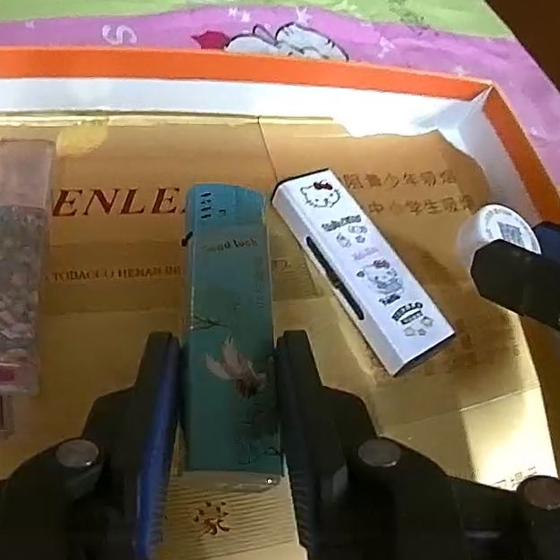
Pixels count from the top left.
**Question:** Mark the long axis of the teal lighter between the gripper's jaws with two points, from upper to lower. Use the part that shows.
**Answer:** (x=225, y=183) and (x=233, y=478)

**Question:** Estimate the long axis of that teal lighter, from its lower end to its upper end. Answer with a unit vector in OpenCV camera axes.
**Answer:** x=-0.07, y=-0.86, z=0.50

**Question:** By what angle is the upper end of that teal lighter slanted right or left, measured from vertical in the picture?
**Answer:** 1 degree left

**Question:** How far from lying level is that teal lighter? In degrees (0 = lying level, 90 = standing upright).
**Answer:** 1 degree

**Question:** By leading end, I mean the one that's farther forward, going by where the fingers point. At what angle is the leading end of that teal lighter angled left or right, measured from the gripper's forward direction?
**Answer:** 2 degrees left

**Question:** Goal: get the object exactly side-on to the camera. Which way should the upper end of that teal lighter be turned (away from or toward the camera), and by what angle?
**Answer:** Turn it 27 degrees toward the camera

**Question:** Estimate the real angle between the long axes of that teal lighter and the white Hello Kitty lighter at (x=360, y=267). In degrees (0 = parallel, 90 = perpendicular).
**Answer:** 29 degrees

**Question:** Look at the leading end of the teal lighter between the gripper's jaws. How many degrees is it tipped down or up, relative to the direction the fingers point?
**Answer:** 37 degrees up

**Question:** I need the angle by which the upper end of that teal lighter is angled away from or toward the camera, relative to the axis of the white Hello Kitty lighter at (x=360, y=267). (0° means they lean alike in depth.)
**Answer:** 8 degrees away

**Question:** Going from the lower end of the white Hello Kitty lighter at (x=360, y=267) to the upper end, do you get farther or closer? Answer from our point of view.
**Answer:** Farther

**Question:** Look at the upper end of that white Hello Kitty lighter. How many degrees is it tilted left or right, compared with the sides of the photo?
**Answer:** 37 degrees left

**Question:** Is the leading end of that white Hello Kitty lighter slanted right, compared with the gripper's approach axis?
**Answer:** No

